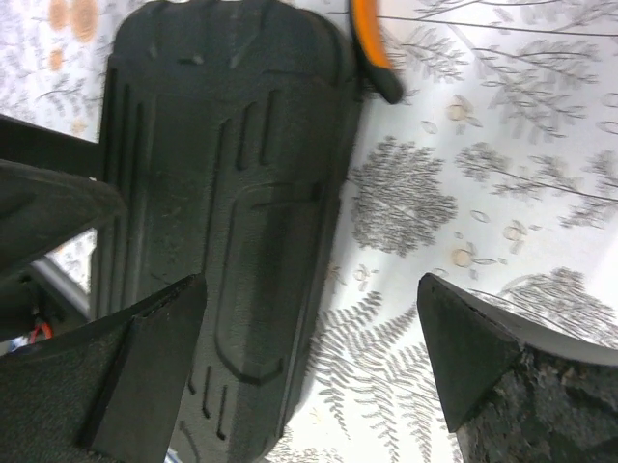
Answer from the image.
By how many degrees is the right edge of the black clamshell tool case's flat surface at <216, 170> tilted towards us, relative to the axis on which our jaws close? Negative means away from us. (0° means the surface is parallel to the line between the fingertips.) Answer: 30
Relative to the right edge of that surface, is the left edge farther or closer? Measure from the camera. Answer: Farther
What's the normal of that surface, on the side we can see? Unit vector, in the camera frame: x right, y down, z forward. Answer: x=-0.52, y=0.11, z=-0.85
